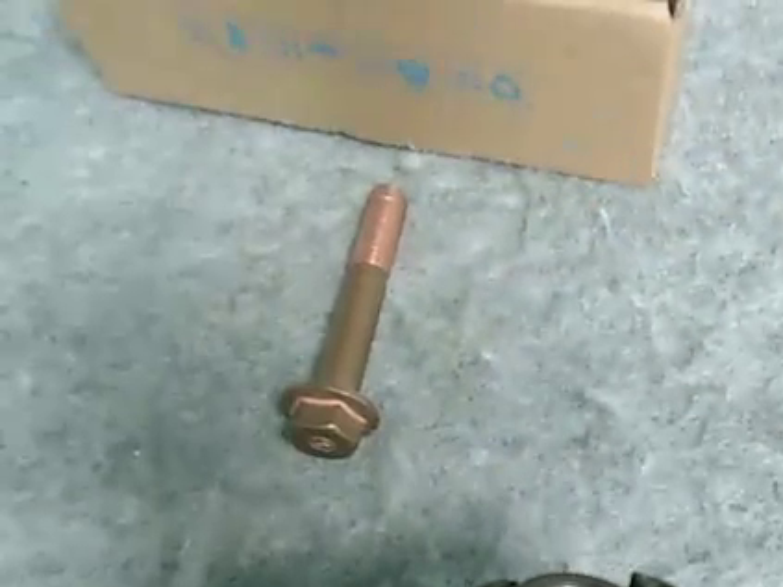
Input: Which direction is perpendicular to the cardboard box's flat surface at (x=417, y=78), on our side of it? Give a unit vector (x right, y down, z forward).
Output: x=-0.32, y=0.79, z=-0.52
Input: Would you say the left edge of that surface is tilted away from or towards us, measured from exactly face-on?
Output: Away.
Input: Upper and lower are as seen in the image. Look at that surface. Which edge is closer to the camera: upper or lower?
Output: Upper.
